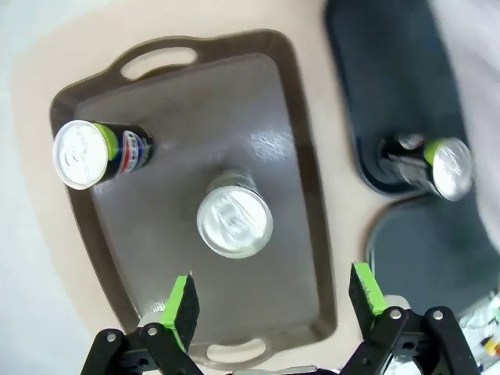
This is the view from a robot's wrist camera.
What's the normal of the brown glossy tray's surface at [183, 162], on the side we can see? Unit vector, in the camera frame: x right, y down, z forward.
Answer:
(0.04, 0.21, -0.98)
